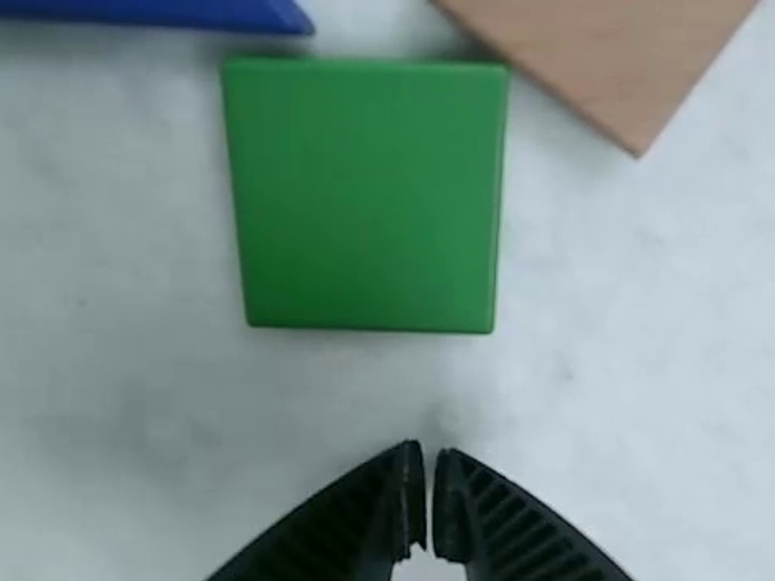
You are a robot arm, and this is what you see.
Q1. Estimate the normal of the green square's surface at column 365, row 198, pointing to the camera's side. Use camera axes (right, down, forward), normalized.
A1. [-0.17, 0.27, -0.95]

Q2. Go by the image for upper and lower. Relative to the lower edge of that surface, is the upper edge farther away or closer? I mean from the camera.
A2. Closer.

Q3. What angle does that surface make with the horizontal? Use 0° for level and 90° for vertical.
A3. 1°.

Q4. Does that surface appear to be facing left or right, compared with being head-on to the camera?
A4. Left.

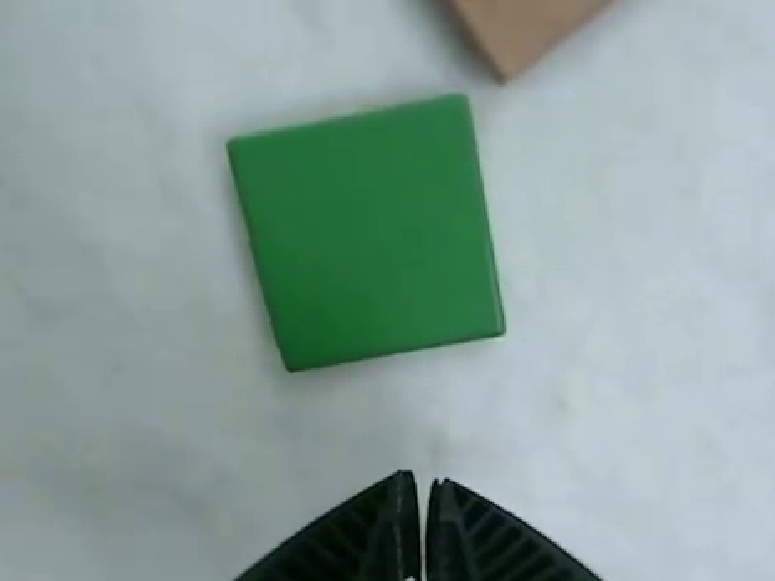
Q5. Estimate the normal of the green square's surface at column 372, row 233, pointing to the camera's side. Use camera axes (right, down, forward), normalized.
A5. [-0.12, 0.15, -0.98]

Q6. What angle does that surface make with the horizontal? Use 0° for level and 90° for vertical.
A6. 1°.

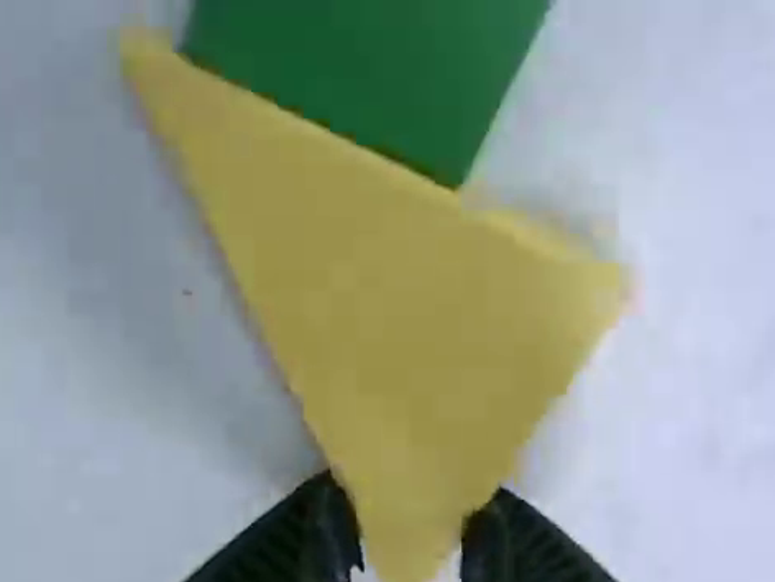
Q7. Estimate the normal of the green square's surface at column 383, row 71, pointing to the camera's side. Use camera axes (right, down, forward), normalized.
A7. [-0.15, 0.38, -0.91]

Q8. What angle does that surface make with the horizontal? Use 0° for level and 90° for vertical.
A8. 3°.

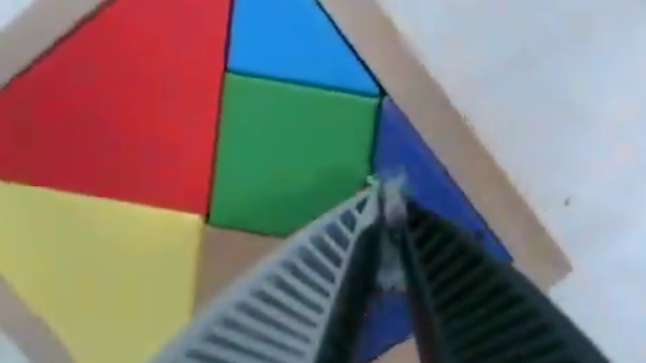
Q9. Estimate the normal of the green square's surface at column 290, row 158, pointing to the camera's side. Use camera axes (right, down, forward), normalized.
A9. [-0.18, 0.29, -0.94]

